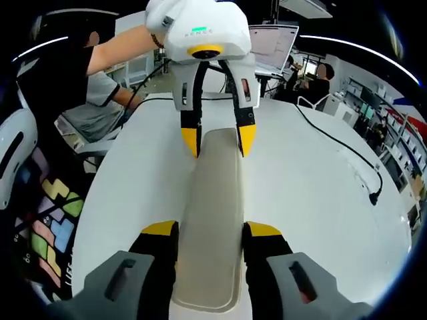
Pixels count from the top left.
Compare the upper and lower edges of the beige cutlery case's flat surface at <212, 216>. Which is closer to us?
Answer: the lower edge
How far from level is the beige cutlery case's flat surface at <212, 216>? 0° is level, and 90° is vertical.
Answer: 11°
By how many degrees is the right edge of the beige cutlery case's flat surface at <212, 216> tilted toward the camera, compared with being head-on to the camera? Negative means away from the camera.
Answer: 7
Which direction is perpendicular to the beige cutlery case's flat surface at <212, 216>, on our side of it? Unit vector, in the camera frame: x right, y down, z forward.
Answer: x=-0.10, y=-0.75, z=-0.65
